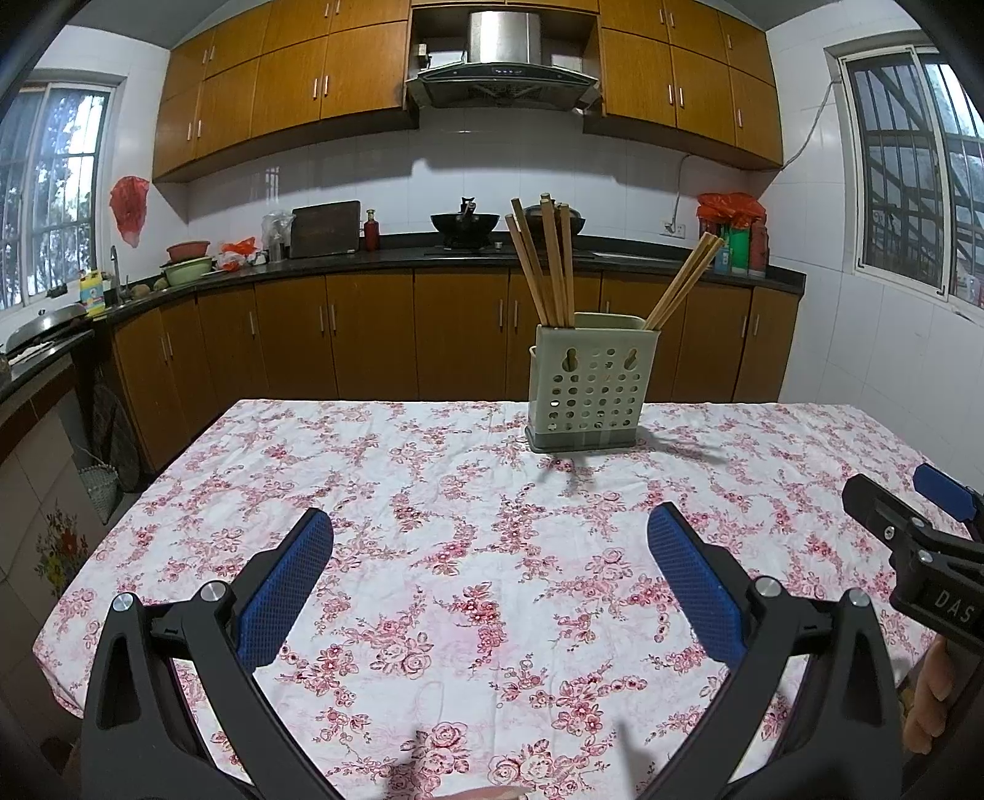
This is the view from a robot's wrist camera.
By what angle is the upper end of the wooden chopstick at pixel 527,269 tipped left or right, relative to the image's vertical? 18 degrees left
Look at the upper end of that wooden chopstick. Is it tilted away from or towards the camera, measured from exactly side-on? towards the camera
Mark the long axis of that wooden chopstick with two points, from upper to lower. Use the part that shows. 508,213 and 545,325
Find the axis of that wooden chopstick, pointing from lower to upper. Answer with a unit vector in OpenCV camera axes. x=-0.32, y=-0.63, z=-0.70
